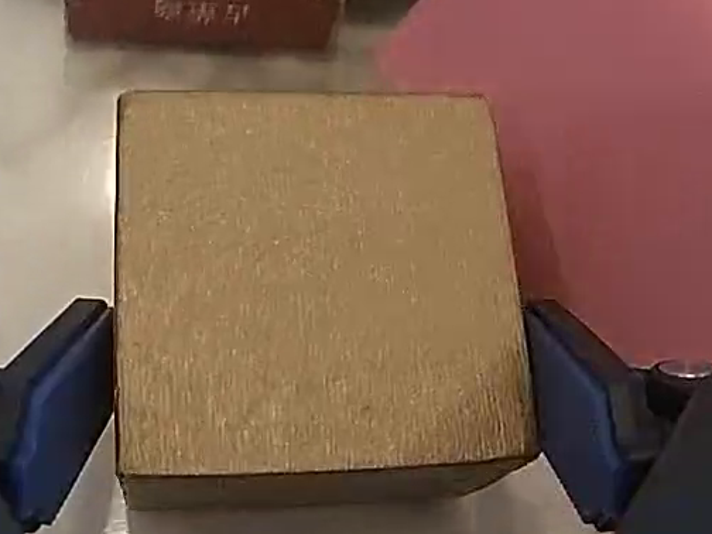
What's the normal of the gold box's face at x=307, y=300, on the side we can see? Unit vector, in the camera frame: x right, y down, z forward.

x=0.15, y=-0.38, z=-0.91

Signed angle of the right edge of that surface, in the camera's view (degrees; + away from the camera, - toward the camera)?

7

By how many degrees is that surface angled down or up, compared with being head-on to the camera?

Up by 21°

